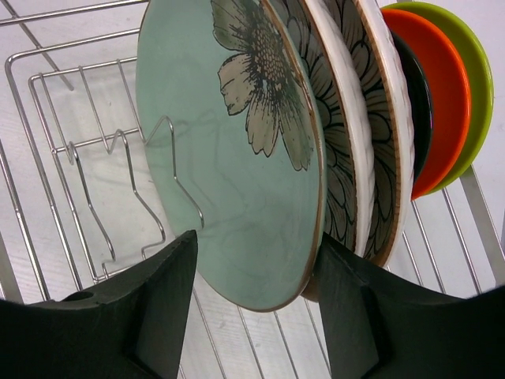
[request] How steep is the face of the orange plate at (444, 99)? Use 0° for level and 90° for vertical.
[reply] 52 degrees
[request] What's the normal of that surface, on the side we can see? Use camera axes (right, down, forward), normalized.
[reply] (-0.54, 0.29, -0.79)
